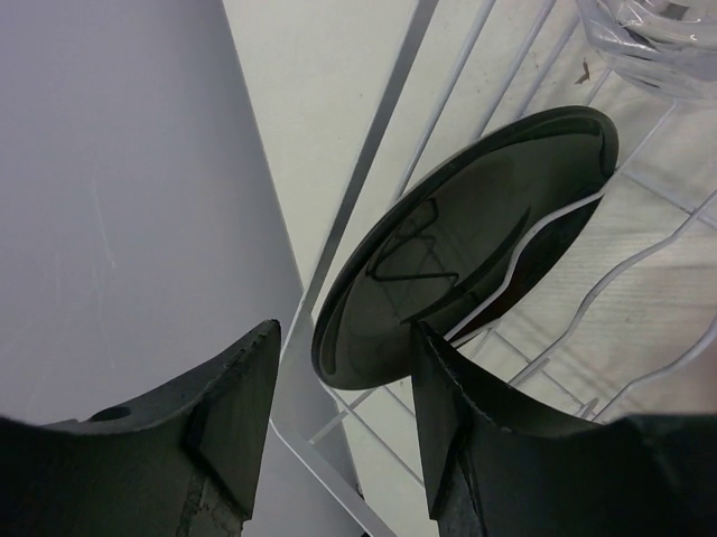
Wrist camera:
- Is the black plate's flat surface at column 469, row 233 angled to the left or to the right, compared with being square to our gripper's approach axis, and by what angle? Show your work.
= Normal (right, down, forward): [0.44, 0.67, -0.60]
Fingers: [0.00, -0.74, 0.67]
Result: right by 26 degrees
